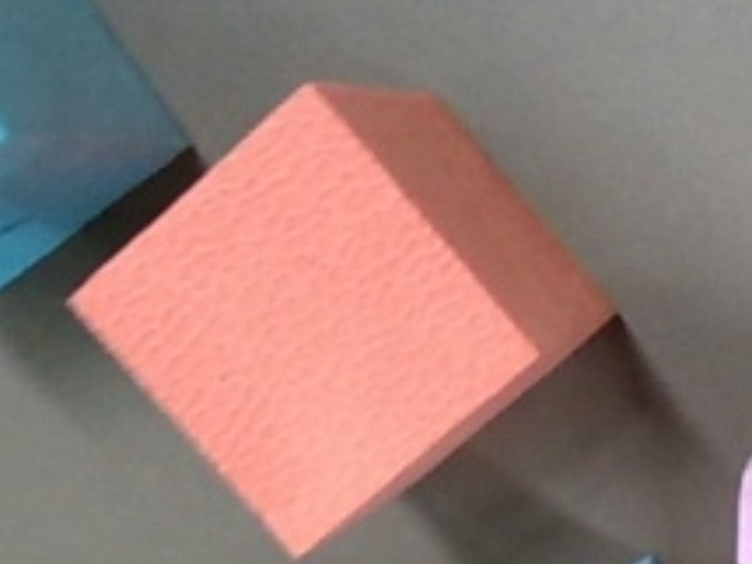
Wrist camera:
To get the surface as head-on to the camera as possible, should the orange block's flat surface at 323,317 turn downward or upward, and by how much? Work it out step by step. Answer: Normal (right, down, forward): [-0.38, 0.08, -0.92]
Result: Turn it up by 7 degrees.
